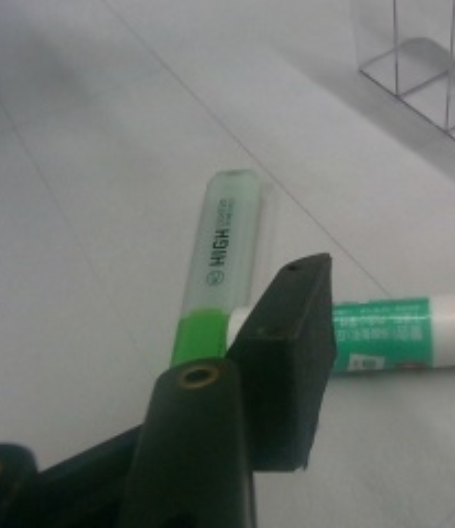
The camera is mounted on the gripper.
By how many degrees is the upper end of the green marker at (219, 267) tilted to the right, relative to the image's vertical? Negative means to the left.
13
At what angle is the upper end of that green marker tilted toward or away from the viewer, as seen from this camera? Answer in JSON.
{"direction": "away", "degrees": 36}
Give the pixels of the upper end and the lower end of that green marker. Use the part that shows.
(242, 170) and (196, 367)
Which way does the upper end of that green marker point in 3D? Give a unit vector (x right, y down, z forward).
[0.17, -0.80, 0.58]
